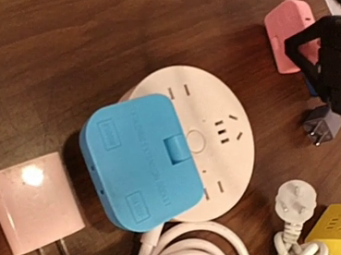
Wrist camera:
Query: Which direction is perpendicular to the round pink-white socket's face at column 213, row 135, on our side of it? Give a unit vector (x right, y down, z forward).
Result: (0.49, -0.21, -0.84)
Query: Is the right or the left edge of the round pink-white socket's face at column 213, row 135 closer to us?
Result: The left edge.
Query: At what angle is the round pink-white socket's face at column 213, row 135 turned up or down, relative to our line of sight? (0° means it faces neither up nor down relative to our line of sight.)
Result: Up by 14 degrees.
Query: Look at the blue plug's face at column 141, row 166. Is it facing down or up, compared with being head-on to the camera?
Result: Up.
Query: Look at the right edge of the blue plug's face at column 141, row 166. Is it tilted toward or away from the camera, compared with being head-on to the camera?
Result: Away from the camera.
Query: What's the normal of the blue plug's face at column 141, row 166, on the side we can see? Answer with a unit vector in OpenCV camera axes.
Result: (0.49, -0.23, -0.84)
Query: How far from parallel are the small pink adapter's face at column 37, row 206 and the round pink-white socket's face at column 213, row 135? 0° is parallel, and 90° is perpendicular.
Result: 1 degree.
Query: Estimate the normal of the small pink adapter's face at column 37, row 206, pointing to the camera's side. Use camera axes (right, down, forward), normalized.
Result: (0.50, -0.22, -0.84)
